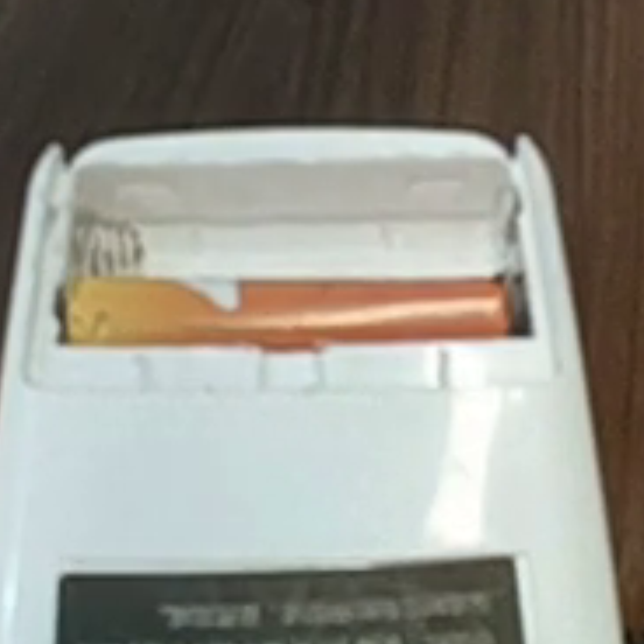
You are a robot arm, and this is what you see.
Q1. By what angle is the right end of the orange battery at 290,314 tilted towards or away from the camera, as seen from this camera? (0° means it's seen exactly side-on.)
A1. towards by 1 degree

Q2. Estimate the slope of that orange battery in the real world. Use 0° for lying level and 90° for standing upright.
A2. 24 degrees

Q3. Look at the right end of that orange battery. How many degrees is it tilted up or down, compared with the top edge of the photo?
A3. up by 2 degrees

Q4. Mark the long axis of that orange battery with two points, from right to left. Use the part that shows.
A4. 512,304 and 68,317

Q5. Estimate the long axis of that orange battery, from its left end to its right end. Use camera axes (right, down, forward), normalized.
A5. (1.00, -0.03, 0.00)

